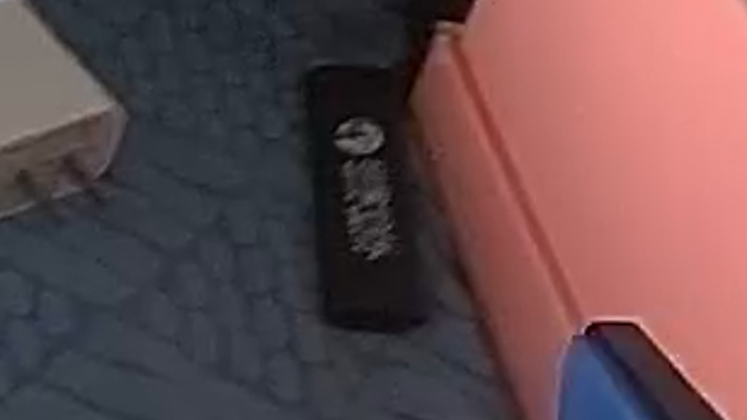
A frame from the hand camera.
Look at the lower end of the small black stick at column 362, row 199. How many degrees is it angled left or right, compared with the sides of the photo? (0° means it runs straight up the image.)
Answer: 6° right
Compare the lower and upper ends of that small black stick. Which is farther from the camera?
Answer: upper
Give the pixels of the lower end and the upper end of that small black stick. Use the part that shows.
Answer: column 375, row 337 and column 348, row 61
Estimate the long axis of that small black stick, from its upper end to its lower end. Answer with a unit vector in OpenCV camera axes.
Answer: x=0.08, y=0.74, z=-0.67
